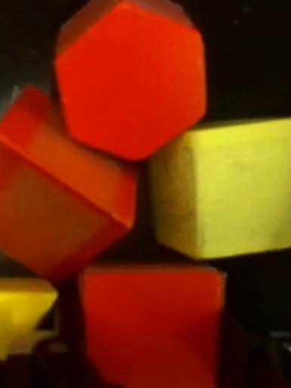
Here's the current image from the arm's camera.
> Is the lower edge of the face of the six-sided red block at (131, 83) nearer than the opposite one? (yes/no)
no
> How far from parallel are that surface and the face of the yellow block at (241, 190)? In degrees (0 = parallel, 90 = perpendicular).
28 deg
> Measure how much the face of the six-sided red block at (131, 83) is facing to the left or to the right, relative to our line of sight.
to the right by 3 deg
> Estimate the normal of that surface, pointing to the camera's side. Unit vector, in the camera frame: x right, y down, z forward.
x=0.06, y=0.49, z=-0.87
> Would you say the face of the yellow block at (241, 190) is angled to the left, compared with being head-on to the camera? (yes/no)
no
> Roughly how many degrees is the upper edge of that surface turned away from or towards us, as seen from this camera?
towards us by 3 deg
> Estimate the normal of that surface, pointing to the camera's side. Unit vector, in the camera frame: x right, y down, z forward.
x=0.23, y=0.05, z=-0.97
